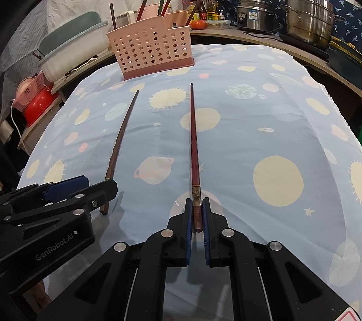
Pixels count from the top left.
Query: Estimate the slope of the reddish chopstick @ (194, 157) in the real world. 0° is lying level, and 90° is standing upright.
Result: 1 degree
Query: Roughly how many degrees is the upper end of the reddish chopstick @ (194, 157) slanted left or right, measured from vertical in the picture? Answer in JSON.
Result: {"direction": "left", "degrees": 3}
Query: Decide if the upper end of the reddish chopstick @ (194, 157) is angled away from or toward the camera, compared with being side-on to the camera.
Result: Away
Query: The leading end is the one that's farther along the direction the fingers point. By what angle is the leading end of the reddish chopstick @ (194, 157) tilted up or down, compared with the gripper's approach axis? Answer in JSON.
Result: {"direction": "up", "degrees": 40}
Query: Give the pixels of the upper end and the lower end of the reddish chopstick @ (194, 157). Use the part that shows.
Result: (191, 83) and (198, 231)
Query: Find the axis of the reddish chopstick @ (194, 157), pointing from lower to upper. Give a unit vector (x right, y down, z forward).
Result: x=0.02, y=-0.79, z=0.61
